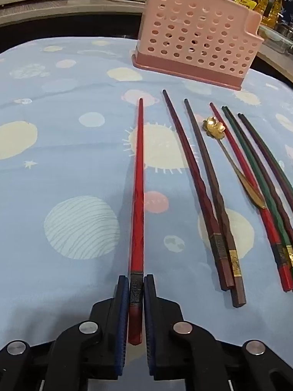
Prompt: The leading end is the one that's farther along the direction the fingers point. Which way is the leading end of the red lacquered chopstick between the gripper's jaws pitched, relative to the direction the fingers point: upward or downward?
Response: Up

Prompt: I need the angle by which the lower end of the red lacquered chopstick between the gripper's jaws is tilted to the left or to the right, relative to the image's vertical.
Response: 1° left

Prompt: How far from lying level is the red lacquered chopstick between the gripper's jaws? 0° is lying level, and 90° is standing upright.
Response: 4°

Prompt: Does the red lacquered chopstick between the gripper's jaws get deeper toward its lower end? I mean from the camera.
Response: No

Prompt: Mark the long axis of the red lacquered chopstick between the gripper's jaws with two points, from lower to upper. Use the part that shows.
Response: (134,345) and (140,98)

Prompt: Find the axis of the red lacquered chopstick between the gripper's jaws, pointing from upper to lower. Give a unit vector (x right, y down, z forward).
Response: (0.00, 0.76, -0.66)

